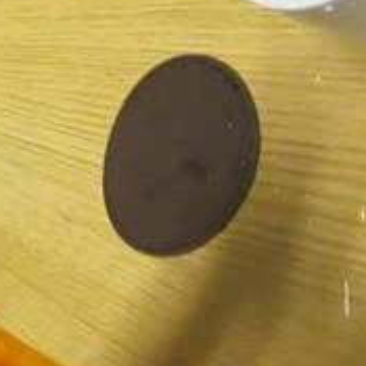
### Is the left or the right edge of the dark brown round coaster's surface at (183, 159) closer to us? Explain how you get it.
Normal (right, down, forward): [-0.67, -0.08, -0.74]
Result: right

